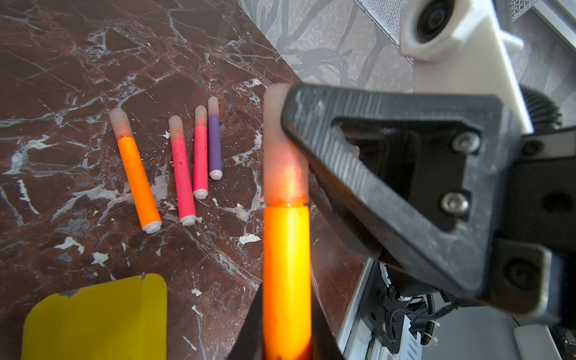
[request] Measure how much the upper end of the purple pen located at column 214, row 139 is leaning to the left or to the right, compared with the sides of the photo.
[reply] 2° to the left.
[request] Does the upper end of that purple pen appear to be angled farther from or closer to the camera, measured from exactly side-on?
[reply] Farther from the camera.
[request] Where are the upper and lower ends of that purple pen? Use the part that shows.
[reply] column 212, row 96 and column 215, row 180
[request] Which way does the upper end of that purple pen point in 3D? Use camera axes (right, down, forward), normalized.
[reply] x=-0.21, y=-0.85, z=0.49
